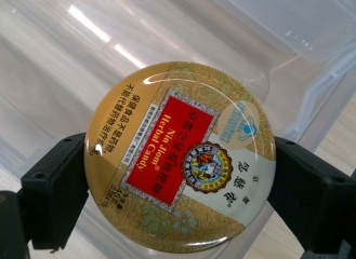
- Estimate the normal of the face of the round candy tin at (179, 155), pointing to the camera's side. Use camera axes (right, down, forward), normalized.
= x=0.07, y=-0.11, z=-0.99
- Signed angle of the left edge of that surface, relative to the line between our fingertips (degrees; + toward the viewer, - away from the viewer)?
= -3
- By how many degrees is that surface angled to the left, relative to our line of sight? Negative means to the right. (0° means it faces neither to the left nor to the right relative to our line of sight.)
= -4
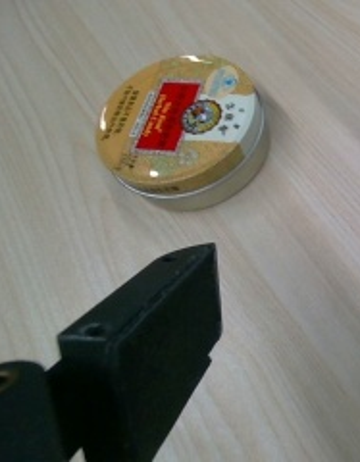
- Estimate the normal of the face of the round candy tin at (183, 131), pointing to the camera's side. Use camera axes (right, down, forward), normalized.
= x=-0.43, y=-0.43, z=-0.79
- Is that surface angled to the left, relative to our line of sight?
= Yes
